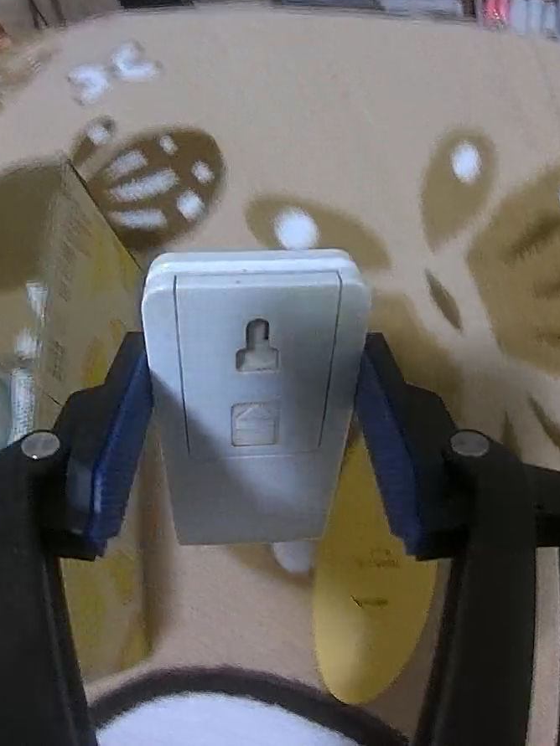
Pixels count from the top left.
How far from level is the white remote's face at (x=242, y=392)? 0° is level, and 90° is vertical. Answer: 58°.
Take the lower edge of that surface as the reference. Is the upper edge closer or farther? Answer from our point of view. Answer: Closer.
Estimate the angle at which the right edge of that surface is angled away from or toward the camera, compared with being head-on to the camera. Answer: 2° away.
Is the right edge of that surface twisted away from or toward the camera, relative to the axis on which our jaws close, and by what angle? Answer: 2° away.
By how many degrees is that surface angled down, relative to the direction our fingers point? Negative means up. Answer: 2
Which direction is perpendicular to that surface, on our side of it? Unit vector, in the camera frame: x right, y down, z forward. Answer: [0.09, 0.56, -0.82]
